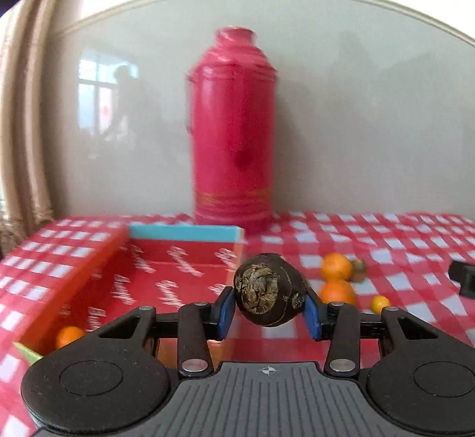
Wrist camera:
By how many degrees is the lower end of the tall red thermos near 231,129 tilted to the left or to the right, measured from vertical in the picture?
0°
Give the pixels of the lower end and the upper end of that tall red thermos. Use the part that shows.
234,235 and 234,26
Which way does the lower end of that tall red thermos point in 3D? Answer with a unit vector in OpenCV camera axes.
(0.03, 0.93, 0.37)
